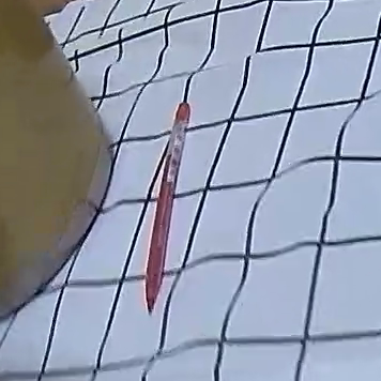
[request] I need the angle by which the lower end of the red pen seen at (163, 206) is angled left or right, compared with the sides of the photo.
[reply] 9° left.
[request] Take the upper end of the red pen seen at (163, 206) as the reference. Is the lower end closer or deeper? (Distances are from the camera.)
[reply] Closer.
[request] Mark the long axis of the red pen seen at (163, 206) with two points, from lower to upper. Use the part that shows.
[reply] (150, 311) and (184, 102)
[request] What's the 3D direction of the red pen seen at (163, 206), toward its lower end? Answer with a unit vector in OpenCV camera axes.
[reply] [-0.09, 0.75, -0.65]
